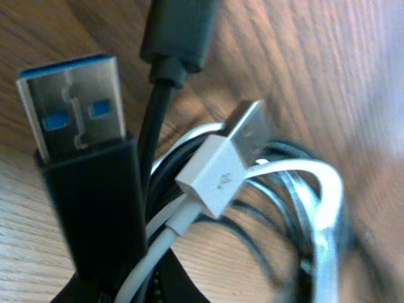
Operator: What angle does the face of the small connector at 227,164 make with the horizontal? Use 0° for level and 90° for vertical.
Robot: 19°
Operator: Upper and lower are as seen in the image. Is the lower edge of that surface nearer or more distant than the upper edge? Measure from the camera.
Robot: More distant
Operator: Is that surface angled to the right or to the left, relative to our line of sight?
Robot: Right
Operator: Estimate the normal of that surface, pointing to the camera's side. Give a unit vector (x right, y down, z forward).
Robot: (0.72, 0.10, -0.69)
